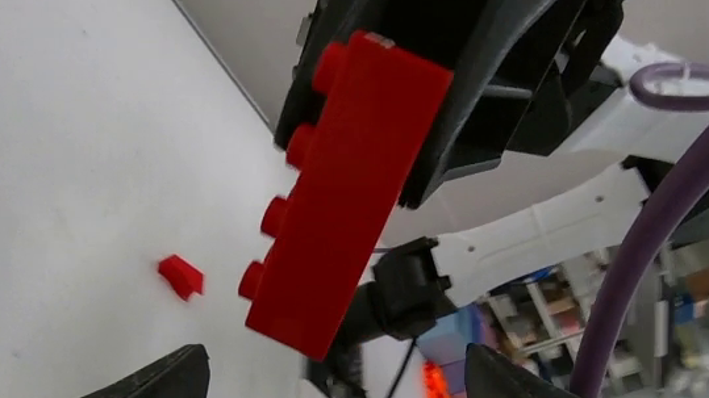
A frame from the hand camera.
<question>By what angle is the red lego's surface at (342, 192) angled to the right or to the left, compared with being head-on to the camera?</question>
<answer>left by 6°</answer>
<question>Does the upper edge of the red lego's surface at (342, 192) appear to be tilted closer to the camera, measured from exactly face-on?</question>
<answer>yes</answer>
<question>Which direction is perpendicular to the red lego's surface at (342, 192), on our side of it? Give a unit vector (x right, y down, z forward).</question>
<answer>(-0.08, 0.20, -0.98)</answer>
